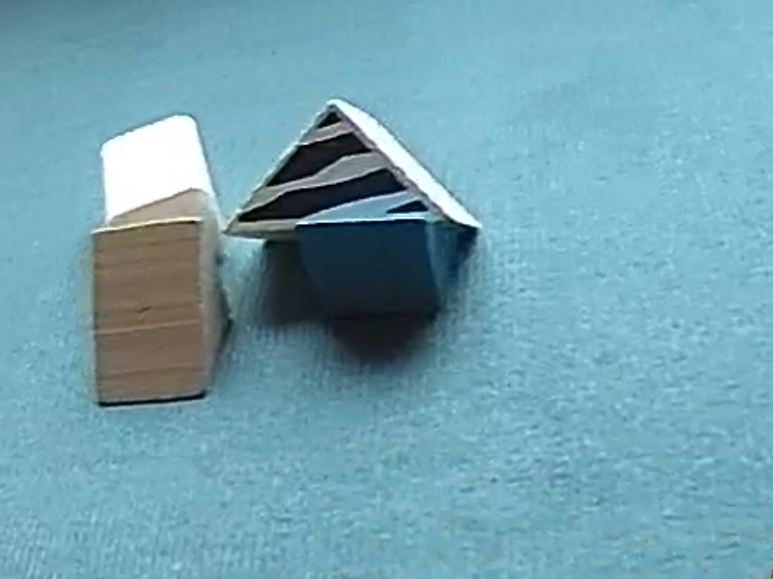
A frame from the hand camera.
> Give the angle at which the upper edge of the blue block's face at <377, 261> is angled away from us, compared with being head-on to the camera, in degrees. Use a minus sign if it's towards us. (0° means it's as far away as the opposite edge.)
-38
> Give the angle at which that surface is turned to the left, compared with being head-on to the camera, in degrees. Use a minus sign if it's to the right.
14
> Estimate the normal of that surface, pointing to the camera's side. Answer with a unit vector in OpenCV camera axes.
[-0.19, 0.62, -0.76]
